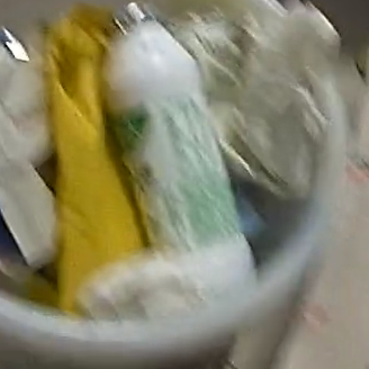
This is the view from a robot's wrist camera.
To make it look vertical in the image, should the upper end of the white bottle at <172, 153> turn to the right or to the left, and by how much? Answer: turn it to the right by 17°
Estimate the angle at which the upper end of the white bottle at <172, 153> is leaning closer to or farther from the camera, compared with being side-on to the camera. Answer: farther from the camera by 4°
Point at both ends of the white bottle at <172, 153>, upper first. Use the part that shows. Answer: <127, 6> and <216, 299>
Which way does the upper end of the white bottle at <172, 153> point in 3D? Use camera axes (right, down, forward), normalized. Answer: (-0.29, -0.96, 0.01)
